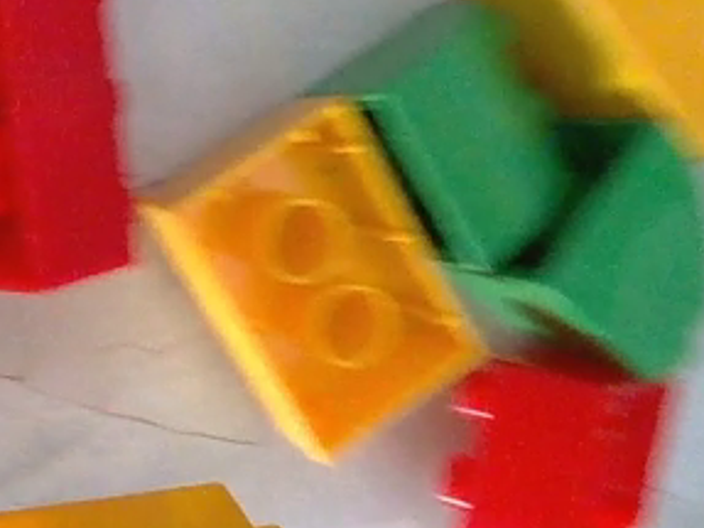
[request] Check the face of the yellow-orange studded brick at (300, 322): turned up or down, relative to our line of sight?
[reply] Down.
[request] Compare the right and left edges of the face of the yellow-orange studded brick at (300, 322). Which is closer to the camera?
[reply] Left.
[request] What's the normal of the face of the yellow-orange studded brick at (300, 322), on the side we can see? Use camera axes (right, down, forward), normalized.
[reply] [0.40, 0.12, -0.91]
